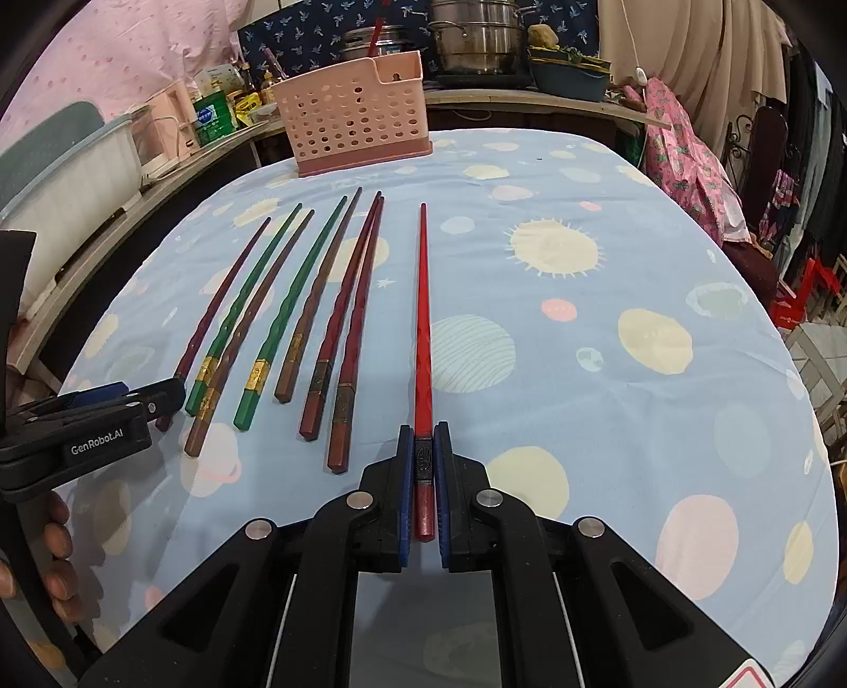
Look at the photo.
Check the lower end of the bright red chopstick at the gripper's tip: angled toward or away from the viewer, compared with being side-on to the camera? Toward the viewer
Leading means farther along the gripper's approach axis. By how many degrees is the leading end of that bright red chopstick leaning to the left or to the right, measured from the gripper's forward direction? 1° to the left
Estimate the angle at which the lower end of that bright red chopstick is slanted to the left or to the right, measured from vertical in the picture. 0°
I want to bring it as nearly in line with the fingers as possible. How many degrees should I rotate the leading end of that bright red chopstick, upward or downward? Turn it 34° downward
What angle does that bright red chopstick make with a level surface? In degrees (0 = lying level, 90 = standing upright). 3°
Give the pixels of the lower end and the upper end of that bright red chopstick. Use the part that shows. column 425, row 541 and column 422, row 204
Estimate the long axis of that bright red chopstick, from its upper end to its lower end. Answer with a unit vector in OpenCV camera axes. (0.00, 0.73, -0.68)
